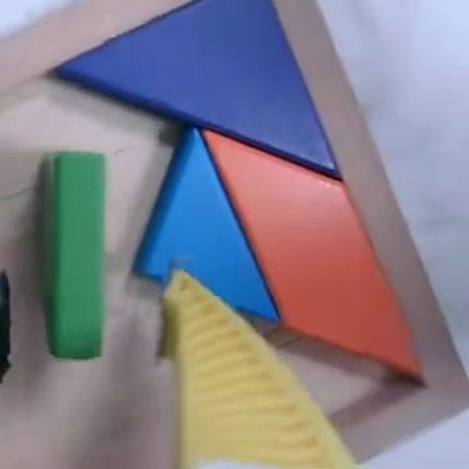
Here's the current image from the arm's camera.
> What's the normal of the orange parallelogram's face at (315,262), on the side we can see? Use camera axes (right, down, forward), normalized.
[0.37, 0.13, -0.92]
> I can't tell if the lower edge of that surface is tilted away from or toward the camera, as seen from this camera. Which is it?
Away from the camera.
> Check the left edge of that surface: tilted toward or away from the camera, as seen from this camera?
Toward the camera.
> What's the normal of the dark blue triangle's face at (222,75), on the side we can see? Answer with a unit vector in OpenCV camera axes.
[0.36, 0.11, -0.93]
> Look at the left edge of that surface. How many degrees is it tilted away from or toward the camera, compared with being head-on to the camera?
Toward the camera by 20°.
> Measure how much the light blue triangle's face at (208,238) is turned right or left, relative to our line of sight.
Right by 17°.
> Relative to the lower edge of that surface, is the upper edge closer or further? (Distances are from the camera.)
Closer.
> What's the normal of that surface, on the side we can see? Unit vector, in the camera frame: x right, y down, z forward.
[0.33, 0.13, -0.94]
